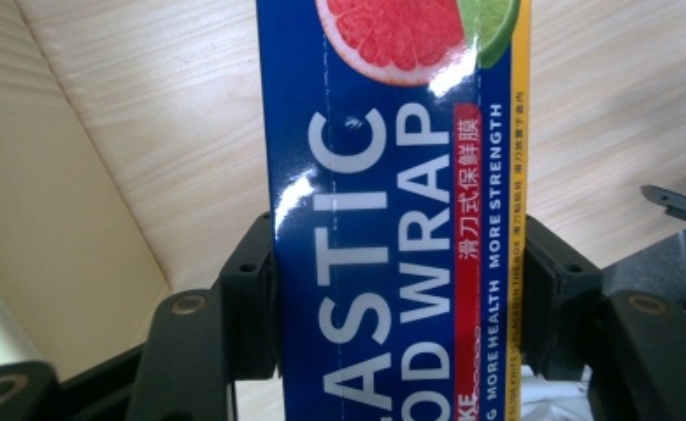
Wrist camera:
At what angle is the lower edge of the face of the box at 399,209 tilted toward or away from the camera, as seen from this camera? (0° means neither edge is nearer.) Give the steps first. Normal (right, down, forward): (-0.01, 0.13, -0.99)
Result: 7 degrees away
